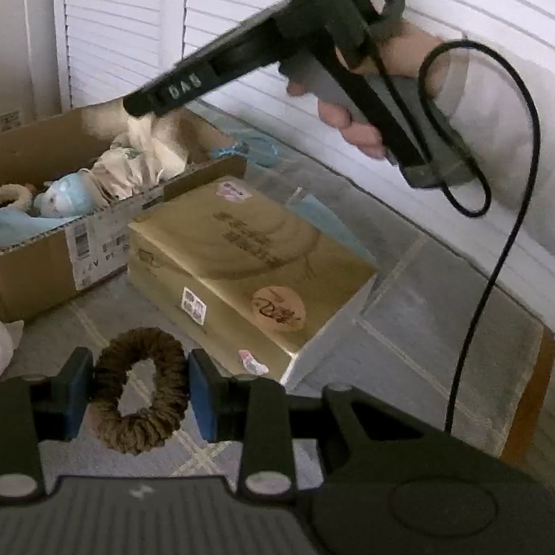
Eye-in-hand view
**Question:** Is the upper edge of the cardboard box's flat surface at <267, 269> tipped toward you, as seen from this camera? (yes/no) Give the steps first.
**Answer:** Normal (right, down, forward): (0.22, -0.68, -0.70)
Result: No.

